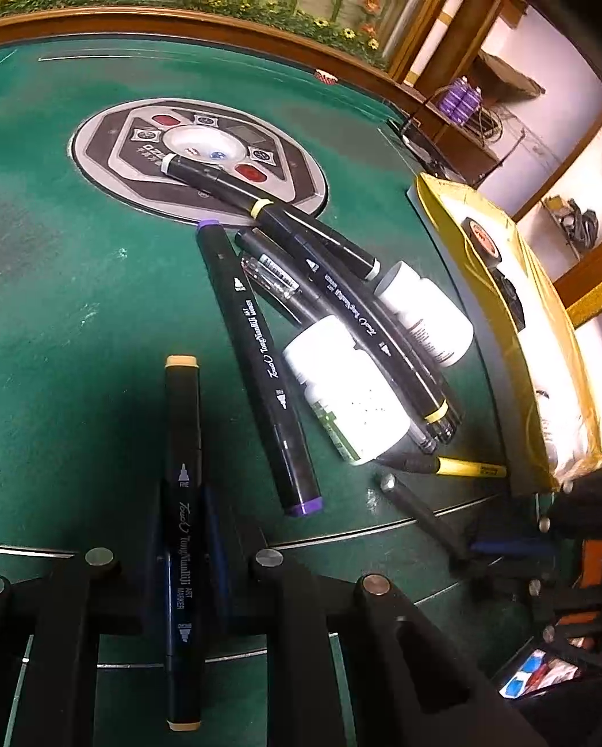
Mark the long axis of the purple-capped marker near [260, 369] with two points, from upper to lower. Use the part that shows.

[205, 226] and [305, 516]

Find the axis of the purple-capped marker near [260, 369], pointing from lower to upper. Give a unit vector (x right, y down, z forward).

x=-0.34, y=-0.91, z=0.25

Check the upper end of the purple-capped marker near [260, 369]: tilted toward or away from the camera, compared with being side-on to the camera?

away

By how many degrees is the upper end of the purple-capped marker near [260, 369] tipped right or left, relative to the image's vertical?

left by 19°

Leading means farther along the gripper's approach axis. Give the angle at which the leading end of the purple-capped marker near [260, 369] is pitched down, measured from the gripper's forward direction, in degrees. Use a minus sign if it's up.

-57

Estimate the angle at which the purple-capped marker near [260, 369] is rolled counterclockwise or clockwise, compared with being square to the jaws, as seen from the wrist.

counterclockwise by 17°

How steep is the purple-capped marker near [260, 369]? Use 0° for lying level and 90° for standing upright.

0°

